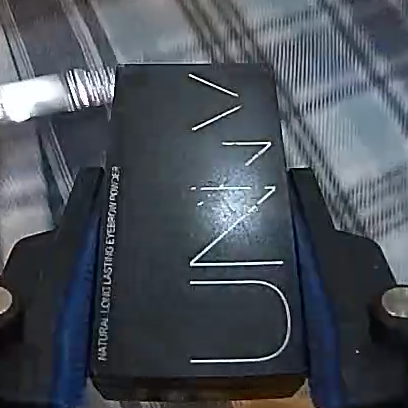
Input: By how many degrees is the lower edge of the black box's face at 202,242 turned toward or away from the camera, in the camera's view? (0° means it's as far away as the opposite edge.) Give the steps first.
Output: Normal (right, down, forward): (0.00, -0.53, -0.85)
Result: toward the camera by 28°
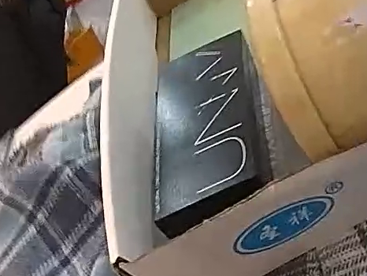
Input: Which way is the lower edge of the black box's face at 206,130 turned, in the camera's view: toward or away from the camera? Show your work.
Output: Normal (right, down, forward): (-0.49, -0.61, -0.62)
Result: toward the camera
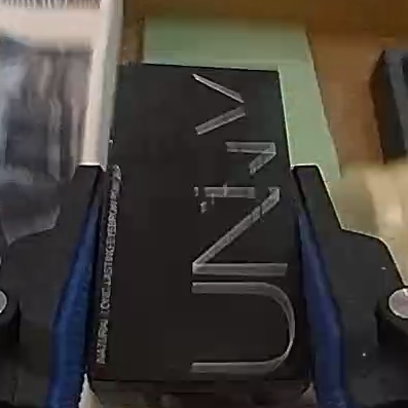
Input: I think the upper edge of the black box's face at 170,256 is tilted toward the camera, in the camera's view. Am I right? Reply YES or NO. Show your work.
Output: Normal (right, down, forward): (0.08, -0.47, -0.88)
Result: NO
